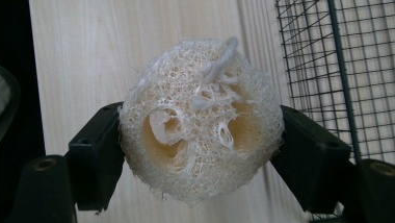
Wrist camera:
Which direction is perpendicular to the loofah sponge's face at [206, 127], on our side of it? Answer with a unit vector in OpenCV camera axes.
(0.13, 0.22, -0.97)
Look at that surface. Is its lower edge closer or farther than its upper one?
Farther.
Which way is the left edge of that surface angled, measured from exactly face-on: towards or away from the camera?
Towards.
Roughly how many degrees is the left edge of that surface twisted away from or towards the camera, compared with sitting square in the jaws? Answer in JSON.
{"direction": "towards", "degrees": 2}
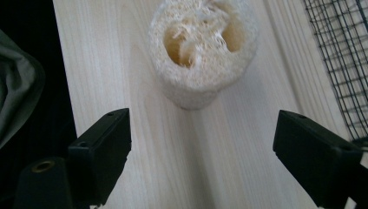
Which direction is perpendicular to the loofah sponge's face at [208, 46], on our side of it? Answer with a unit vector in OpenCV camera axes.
(0.03, 0.00, -1.00)
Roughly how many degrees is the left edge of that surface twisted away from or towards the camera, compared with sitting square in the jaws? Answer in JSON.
{"direction": "towards", "degrees": 1}
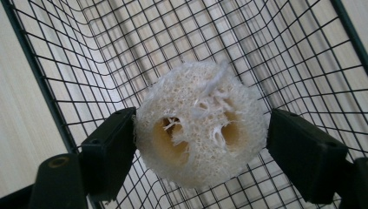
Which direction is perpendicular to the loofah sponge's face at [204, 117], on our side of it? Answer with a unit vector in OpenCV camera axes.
(-0.06, 0.27, -0.96)
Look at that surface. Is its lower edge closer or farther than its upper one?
Farther.
